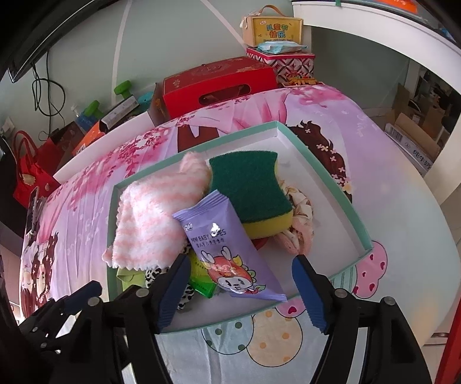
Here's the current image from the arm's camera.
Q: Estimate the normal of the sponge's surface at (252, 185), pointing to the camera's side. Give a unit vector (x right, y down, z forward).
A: (-0.17, -0.70, -0.69)
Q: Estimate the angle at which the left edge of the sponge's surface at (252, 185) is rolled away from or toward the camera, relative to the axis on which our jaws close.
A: 8° away
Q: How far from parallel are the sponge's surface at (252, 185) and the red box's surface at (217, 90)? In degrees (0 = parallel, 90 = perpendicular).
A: 78°
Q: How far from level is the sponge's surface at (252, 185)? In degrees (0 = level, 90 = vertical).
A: 10°
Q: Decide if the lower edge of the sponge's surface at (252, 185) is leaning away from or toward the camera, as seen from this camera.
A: toward
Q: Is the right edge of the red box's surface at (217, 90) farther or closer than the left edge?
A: farther
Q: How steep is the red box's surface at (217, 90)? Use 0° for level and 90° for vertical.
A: 69°
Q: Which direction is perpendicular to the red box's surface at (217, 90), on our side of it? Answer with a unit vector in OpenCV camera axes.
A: (0.23, 0.48, -0.85)
